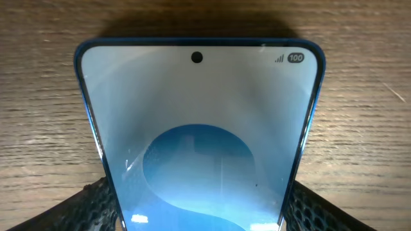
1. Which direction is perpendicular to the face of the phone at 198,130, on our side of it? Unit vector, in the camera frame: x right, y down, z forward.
(-0.01, 0.41, -0.91)
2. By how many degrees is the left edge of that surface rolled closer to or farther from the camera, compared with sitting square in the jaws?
0°.
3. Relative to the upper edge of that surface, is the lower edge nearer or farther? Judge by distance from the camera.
Farther.
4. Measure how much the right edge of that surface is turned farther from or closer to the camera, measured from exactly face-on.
Closer by 2°.
